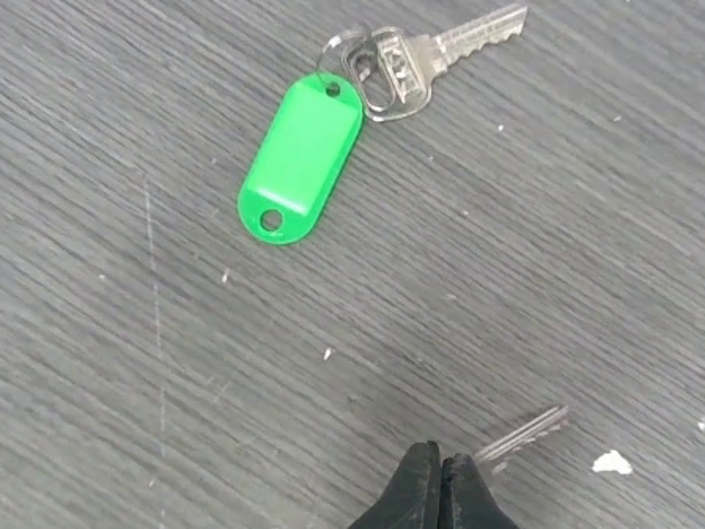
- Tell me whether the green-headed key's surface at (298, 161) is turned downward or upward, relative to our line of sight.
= Upward
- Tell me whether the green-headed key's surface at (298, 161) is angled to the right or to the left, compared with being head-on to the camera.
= To the left
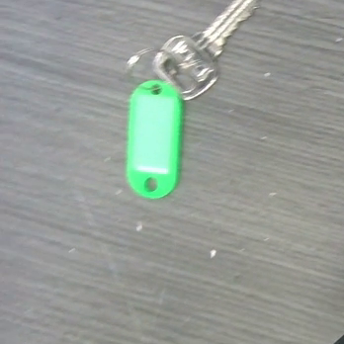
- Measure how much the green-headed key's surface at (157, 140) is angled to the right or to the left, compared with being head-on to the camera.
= 32° to the left
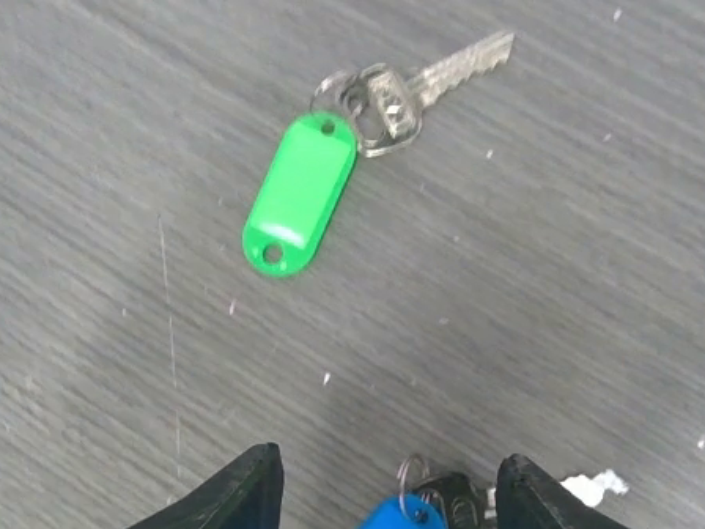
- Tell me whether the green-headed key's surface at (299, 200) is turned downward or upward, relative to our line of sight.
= Upward
